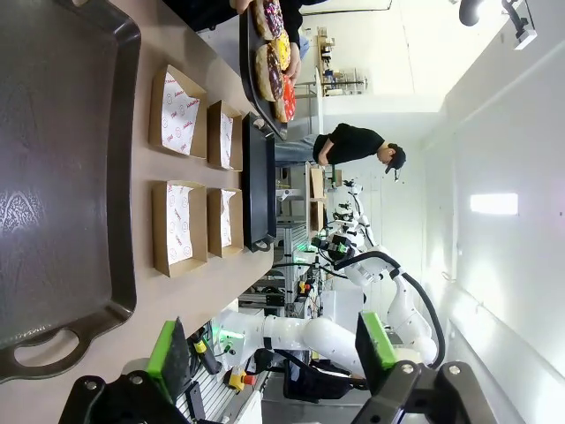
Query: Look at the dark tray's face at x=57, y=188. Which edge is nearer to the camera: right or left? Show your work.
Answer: Normal (right, down, forward): (0.97, -0.02, -0.23)
Result: The left edge.
